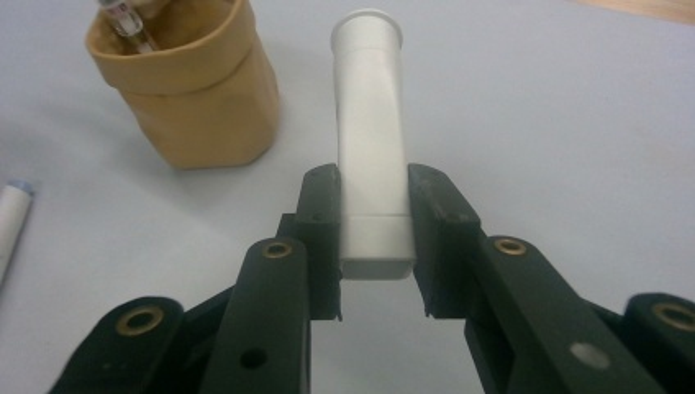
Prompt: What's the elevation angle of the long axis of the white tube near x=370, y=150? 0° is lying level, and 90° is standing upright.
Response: 6°

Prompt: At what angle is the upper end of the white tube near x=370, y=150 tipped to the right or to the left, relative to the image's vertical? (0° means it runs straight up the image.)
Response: left by 3°

